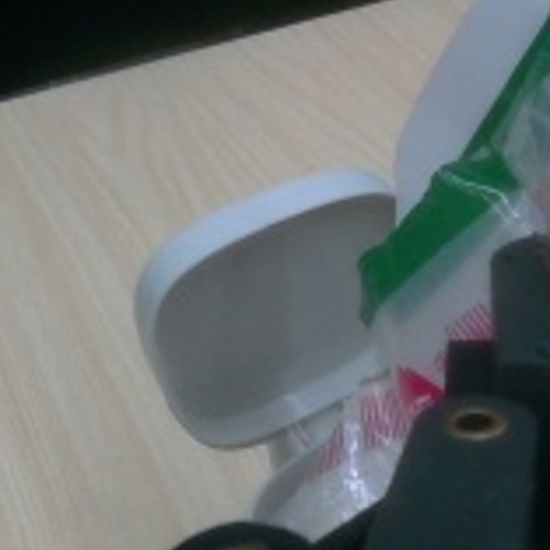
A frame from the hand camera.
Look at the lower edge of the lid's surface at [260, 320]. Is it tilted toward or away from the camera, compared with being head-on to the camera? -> Away
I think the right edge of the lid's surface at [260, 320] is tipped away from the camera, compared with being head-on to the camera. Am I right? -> Yes
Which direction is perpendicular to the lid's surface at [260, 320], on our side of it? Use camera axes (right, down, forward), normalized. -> x=0.47, y=0.60, z=-0.64
